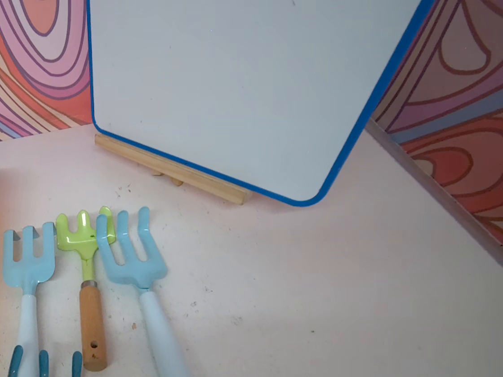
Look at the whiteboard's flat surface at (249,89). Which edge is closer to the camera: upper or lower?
Upper.
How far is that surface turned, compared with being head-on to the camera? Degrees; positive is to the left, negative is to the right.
26
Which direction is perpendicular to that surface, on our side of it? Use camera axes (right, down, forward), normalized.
x=-0.43, y=0.40, z=-0.81
